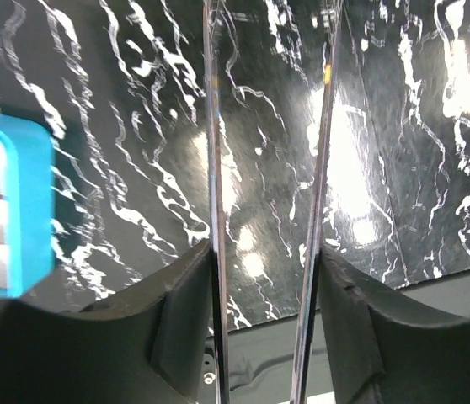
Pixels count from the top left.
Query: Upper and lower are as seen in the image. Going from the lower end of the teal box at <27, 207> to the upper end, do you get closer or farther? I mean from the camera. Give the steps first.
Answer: Ends: upper <28, 118>; lower <27, 296>
Axis, lower to upper (right, down, forward): [0.22, -0.91, -0.35]
Result: closer
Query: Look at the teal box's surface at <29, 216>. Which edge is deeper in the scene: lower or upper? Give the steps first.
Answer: Normal (right, down, forward): [0.97, 0.24, -0.06]
Result: the lower edge
